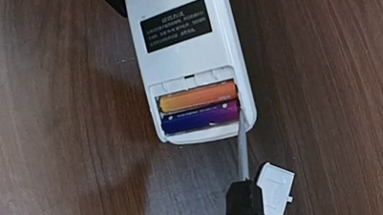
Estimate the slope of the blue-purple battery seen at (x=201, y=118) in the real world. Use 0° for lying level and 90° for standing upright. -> 40 degrees.
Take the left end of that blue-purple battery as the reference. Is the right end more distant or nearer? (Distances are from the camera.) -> Nearer.
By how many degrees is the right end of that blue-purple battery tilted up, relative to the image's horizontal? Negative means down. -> 13
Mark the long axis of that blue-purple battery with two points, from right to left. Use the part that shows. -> (x=239, y=109) and (x=162, y=127)
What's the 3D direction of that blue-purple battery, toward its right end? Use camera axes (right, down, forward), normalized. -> (0.88, -0.22, -0.43)
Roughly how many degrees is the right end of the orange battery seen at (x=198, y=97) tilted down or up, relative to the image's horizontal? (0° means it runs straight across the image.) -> 13 degrees up.
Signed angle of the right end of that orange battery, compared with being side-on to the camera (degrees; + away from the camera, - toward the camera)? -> -24
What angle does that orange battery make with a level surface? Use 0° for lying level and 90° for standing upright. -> 40 degrees.
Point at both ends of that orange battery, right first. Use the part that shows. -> (x=236, y=89) and (x=159, y=106)
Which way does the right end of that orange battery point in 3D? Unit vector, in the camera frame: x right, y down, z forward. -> (0.88, -0.19, -0.43)
